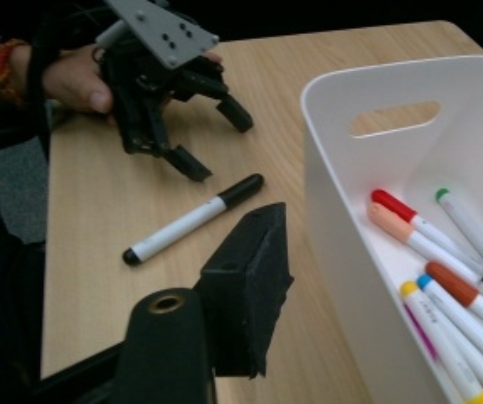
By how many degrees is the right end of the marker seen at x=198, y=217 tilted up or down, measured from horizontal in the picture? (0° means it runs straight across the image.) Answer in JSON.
{"direction": "up", "degrees": 30}

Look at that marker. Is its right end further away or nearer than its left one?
further away

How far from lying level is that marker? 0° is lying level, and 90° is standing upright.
0°

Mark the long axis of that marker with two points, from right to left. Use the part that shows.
x=263, y=179 and x=124, y=260

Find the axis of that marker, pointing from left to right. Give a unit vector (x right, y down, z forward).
[0.82, -0.51, 0.27]

